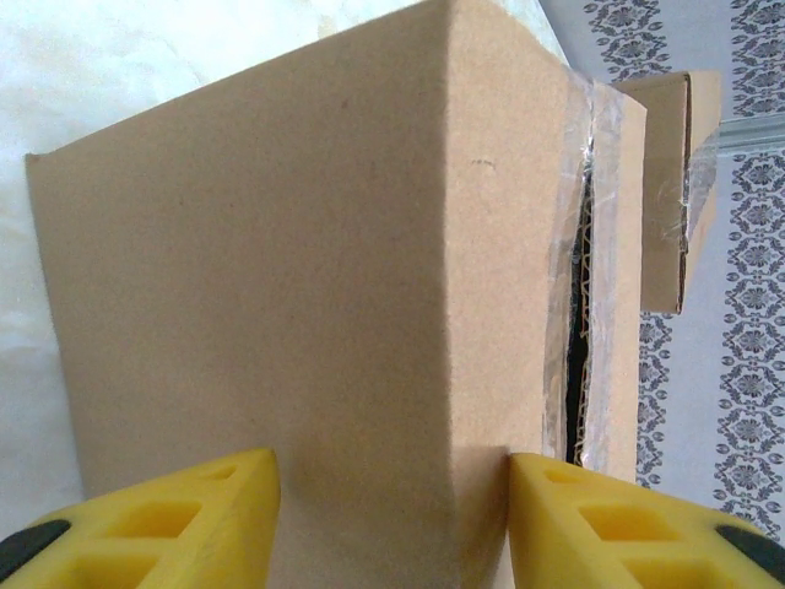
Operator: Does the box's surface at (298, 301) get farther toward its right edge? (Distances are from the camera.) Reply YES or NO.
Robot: NO
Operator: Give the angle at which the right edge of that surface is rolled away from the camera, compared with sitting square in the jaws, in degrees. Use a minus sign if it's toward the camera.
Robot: -36
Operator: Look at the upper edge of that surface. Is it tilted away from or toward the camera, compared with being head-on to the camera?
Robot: Toward.
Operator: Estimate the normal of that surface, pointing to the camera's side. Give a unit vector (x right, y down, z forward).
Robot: [-0.58, 0.15, -0.80]
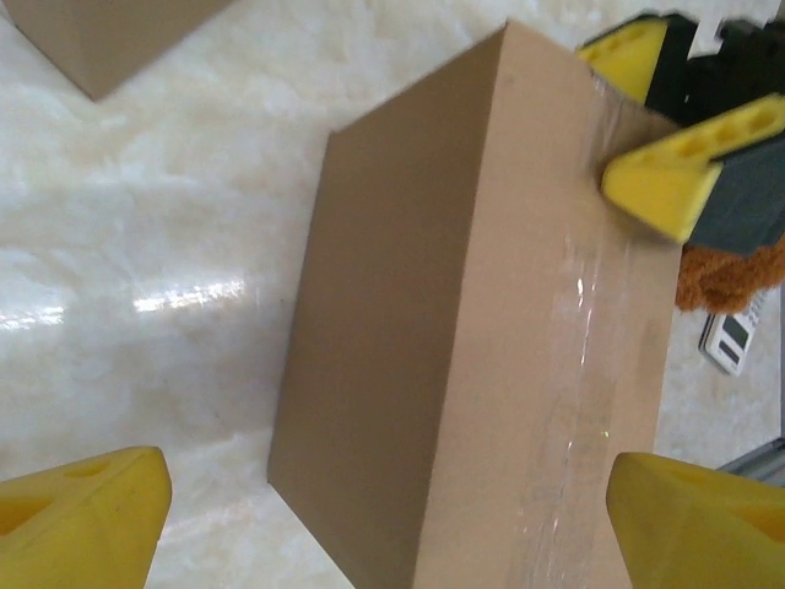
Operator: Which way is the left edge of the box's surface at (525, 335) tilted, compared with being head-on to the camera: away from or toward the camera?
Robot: Toward.
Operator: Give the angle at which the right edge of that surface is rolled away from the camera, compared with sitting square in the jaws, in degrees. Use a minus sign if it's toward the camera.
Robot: 28
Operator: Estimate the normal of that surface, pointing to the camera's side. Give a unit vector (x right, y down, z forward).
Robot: [0.48, 0.02, -0.88]
